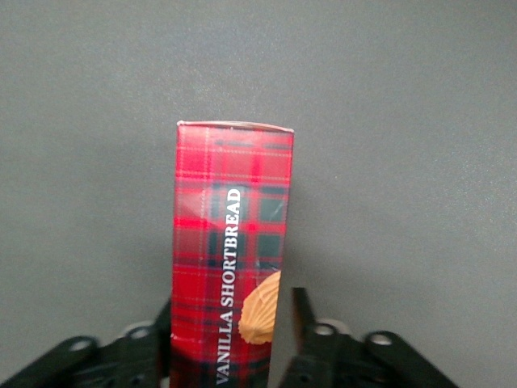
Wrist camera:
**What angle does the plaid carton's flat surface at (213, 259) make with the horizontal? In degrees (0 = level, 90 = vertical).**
2 degrees

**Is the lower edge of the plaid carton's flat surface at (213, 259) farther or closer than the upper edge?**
farther

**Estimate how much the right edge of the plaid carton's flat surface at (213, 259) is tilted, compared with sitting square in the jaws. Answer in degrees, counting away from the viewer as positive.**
3

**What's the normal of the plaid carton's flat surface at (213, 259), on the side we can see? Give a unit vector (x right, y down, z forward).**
(0.04, 0.08, -1.00)

